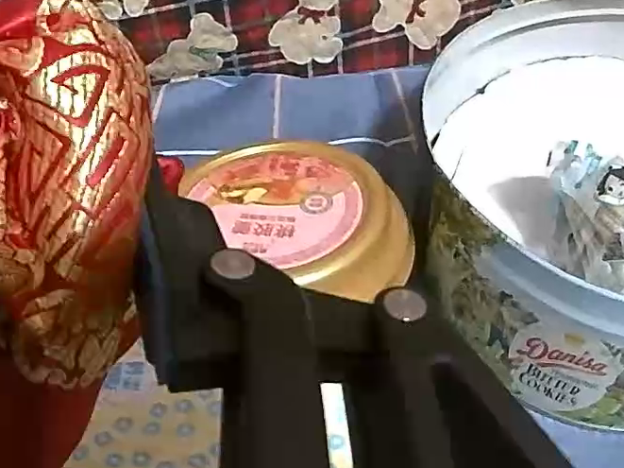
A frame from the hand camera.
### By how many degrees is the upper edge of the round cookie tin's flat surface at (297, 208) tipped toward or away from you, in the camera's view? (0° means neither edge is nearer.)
away from me by 49°

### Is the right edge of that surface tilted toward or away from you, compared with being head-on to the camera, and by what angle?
toward me by 3°

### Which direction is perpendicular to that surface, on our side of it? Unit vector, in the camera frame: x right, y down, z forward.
[-0.01, -0.73, -0.68]

